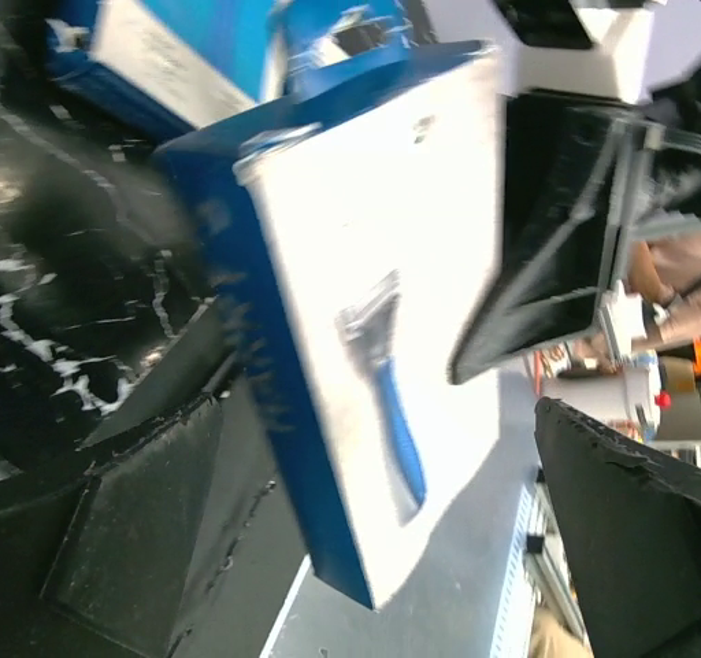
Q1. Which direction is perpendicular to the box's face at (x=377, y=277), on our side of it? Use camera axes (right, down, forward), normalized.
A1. [0.76, 0.28, -0.58]

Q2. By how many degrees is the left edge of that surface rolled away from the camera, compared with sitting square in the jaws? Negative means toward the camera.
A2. -53

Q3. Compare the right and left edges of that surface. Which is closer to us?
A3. left

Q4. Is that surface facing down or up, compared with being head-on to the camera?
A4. down

